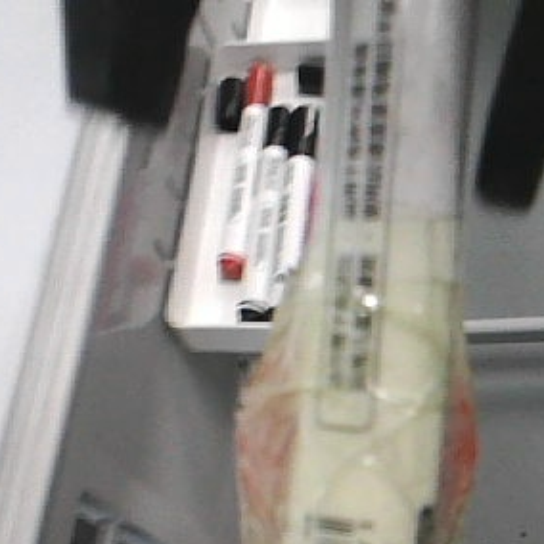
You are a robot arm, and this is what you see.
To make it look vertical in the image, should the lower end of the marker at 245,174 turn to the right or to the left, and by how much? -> turn it 9 degrees right
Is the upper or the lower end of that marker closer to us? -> lower
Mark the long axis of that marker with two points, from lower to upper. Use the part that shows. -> 228,280 and 263,61
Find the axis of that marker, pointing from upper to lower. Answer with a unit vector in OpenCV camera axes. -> [-0.12, 0.81, -0.57]
